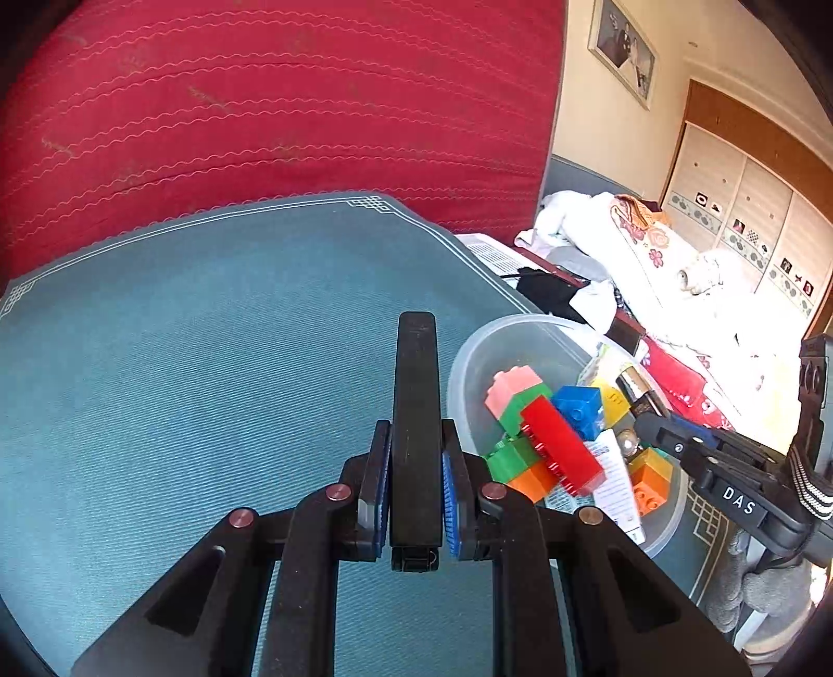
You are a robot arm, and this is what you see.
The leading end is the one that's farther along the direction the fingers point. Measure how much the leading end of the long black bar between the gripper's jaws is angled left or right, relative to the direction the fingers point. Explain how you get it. Ends: upper (417, 312); lower (416, 571)
Axis, lower to upper (right, down, forward): [0.00, -0.73, 0.68]
Fingers: [-0.03, -0.23, 0.97]
Result: 1° right.
